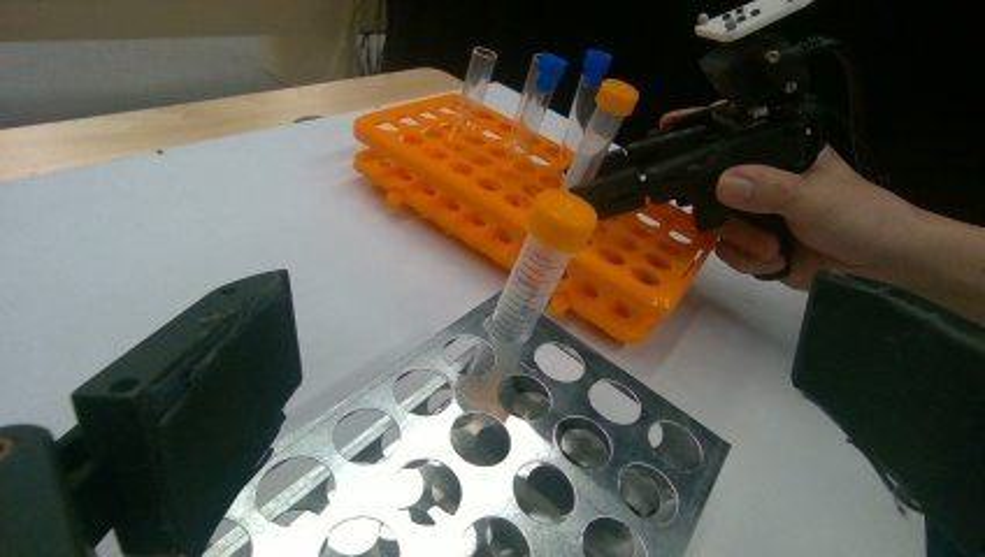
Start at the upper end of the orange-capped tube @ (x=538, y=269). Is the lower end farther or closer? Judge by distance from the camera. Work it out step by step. Ends: lower (x=501, y=341); upper (x=575, y=195)
Axis, upper to lower (right, down, forward): [-0.32, 0.74, 0.59]
Result: farther
